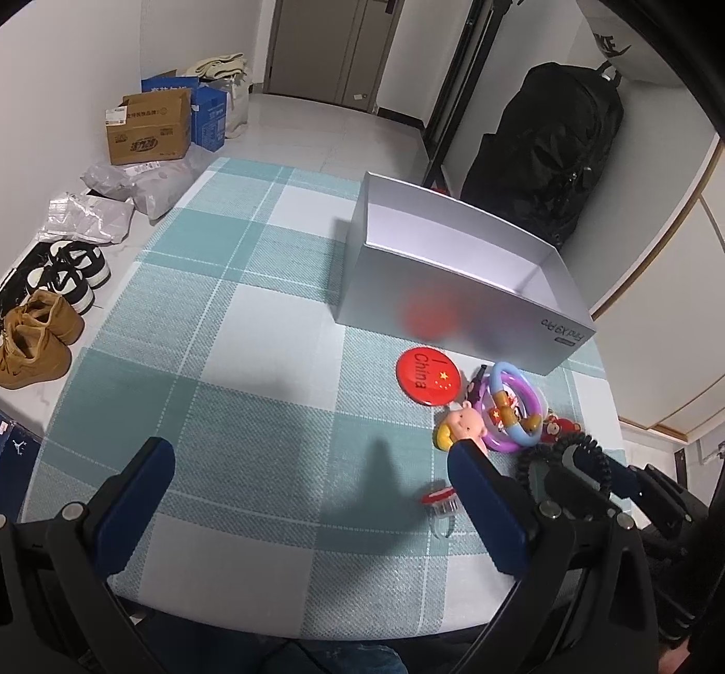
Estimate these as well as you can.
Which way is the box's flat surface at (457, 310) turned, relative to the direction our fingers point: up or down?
Down
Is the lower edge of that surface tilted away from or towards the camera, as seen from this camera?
Away from the camera
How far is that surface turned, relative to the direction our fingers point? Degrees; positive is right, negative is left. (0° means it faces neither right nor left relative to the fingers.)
-12
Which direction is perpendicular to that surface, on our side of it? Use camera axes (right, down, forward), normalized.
[-0.06, 0.78, -0.62]
